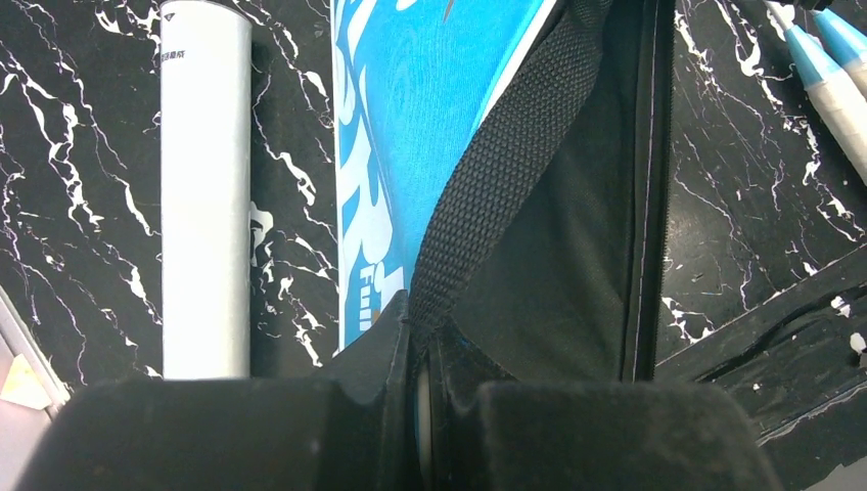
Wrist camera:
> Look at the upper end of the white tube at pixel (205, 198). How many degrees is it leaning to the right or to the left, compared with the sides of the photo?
left by 1°
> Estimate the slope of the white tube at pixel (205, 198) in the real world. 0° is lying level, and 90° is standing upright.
3°
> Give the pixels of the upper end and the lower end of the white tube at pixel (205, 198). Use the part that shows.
(202, 1) and (209, 381)
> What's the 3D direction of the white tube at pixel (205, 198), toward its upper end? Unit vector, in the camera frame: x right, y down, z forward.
[0.03, -1.00, -0.08]
